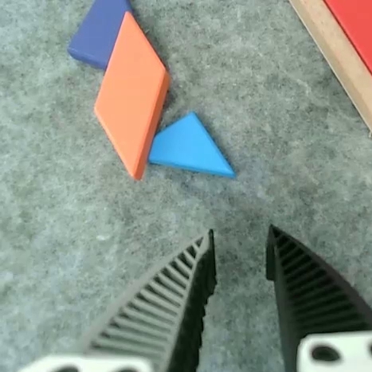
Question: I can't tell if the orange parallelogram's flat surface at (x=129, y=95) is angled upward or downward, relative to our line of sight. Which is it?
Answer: Up.

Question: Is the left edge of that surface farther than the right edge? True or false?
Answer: True.

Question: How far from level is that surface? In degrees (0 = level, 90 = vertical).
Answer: 2°.

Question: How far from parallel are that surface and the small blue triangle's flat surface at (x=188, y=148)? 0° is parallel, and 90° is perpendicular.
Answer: 0°.

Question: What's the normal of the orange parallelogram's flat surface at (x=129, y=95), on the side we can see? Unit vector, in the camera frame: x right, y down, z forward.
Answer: (-0.24, -0.22, -0.95)

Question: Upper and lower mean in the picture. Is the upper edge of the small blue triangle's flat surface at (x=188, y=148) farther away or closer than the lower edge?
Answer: Farther away.

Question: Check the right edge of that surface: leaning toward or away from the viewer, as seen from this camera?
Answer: Toward.

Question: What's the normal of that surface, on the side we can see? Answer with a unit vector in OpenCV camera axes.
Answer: (-0.24, -0.22, -0.94)

